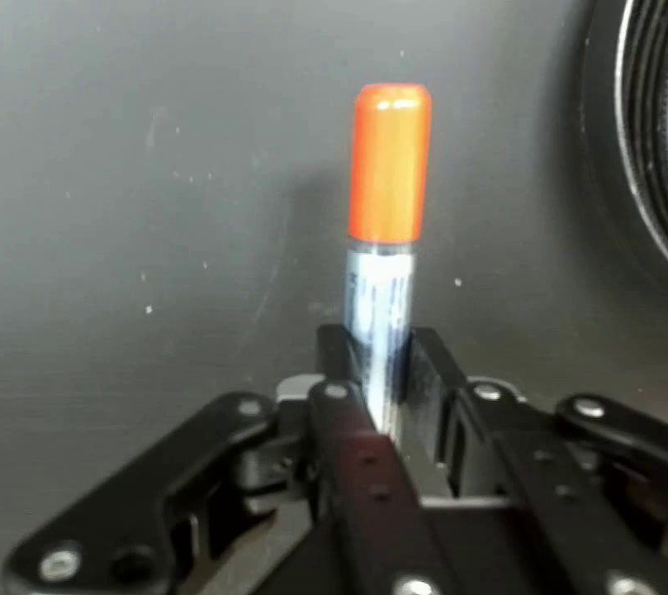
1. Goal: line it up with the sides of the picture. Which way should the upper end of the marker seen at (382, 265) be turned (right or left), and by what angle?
Turn it left by 3 degrees
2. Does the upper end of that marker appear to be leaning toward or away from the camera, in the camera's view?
Toward
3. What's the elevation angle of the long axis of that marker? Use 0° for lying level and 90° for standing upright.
3 degrees
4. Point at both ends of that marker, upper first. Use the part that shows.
(390, 84) and (375, 439)
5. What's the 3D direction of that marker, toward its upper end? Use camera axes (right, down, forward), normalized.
[0.02, -0.97, -0.26]
